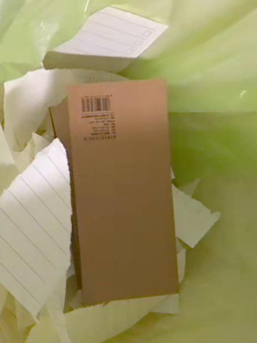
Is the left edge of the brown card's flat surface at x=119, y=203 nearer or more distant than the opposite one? Nearer
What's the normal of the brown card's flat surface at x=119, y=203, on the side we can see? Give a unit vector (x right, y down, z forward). (0.55, -0.06, -0.83)
